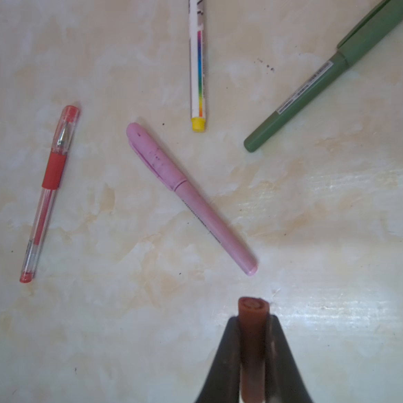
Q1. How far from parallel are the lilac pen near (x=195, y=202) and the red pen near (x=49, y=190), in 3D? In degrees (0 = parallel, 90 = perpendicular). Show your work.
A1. Ends: lower (x=256, y=270); upper (x=126, y=126)
Axis, upper to lower (right, down, forward): [0.68, 0.71, -0.19]
Other ends: upper (x=71, y=105); lower (x=24, y=282)
Other axis, lower to upper: [0.33, -0.92, -0.22]
Result: 67°.

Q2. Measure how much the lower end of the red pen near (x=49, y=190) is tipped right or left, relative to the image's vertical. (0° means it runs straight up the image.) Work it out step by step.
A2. Ends: lower (x=24, y=282); upper (x=71, y=105)
Result: 15° left.

